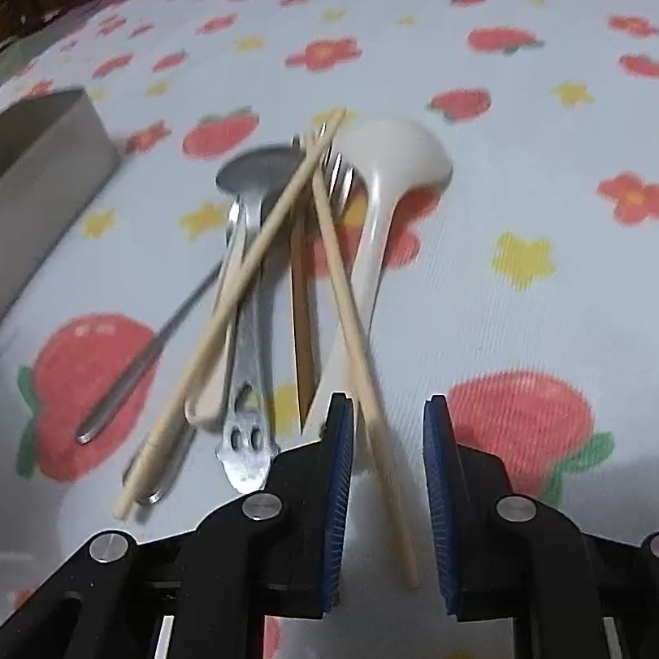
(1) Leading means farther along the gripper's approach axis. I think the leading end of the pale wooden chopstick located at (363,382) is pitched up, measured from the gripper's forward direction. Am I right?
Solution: yes
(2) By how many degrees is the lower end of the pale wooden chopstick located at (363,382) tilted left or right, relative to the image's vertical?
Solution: right by 14°
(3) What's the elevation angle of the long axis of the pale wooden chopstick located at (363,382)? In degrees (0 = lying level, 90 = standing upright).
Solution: 6°
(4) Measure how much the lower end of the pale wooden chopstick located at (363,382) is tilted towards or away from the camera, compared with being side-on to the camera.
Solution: towards by 29°
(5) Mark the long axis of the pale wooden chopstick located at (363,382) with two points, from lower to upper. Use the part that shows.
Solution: (416,588) and (316,172)
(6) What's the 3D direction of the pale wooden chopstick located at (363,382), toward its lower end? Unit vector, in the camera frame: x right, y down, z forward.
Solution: (0.17, 0.84, -0.51)
